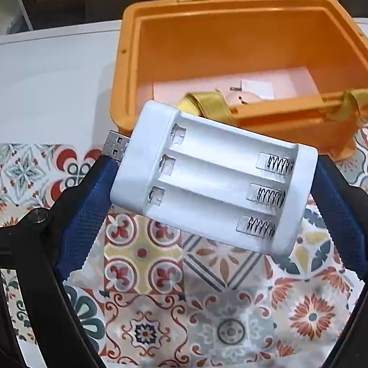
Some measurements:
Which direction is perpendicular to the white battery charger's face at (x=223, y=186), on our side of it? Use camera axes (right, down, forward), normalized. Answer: x=-0.14, y=-0.08, z=-0.99
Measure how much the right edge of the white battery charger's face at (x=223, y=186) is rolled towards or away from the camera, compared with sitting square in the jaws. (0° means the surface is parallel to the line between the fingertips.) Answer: Towards by 3 deg.
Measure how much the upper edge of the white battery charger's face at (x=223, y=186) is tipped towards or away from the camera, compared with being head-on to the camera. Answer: Away by 4 deg.
